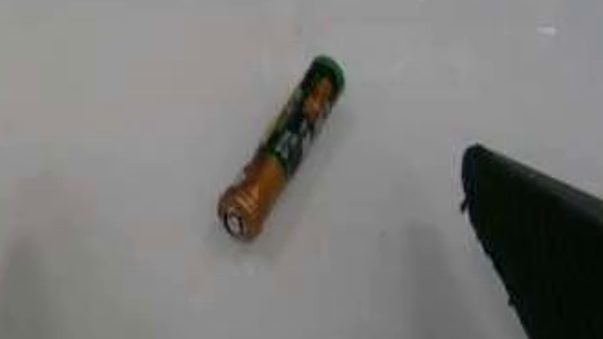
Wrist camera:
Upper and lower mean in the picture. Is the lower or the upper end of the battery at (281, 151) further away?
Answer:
Upper.
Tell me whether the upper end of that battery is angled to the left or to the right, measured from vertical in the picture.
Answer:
Right.
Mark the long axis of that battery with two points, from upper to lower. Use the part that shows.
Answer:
(335, 64) and (230, 235)
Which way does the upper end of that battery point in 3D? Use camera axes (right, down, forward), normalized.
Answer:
(0.48, -0.63, 0.62)
